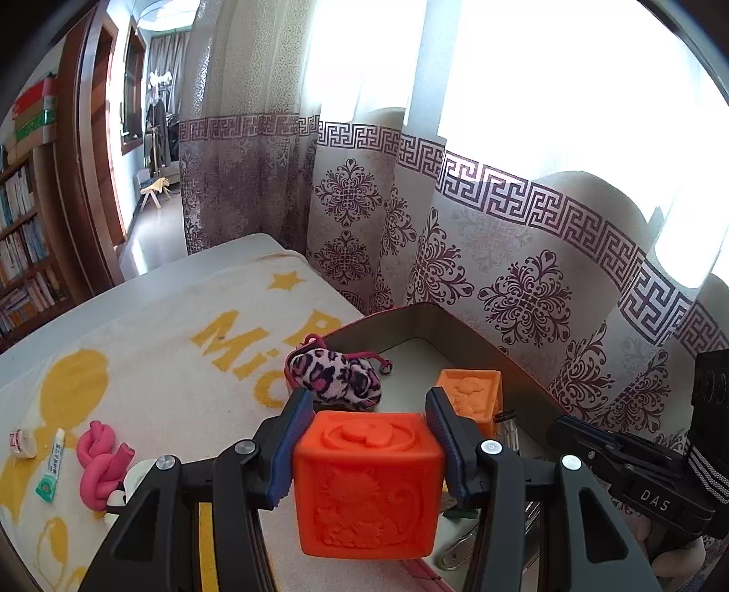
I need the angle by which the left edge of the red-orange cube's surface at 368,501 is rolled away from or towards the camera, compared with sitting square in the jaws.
1° away from the camera

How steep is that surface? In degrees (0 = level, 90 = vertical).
43°

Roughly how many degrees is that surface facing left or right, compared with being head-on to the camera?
1° left

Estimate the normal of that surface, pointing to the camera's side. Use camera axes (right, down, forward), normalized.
[-0.02, -0.20, -0.98]

